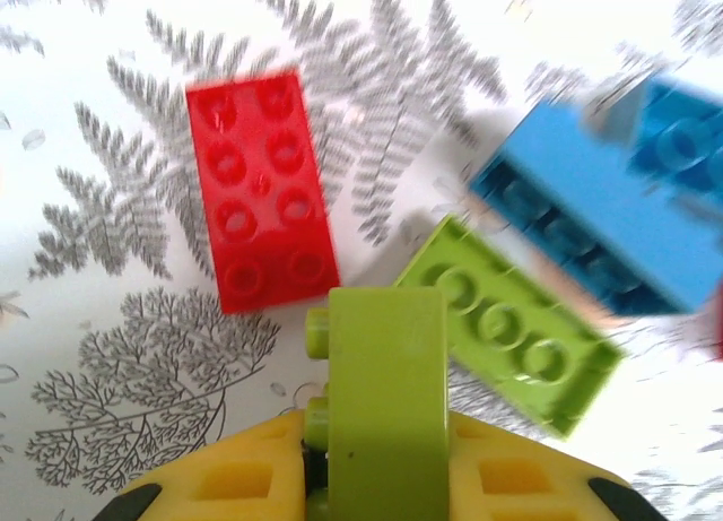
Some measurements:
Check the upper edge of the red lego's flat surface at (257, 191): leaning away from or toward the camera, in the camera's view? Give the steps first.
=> Normal (right, down, forward): x=0.04, y=-0.16, z=-0.99
Result: Away
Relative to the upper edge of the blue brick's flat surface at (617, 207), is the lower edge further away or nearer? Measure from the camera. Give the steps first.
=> Normal (right, down, forward): x=0.04, y=-0.13, z=-0.99
Result: Nearer
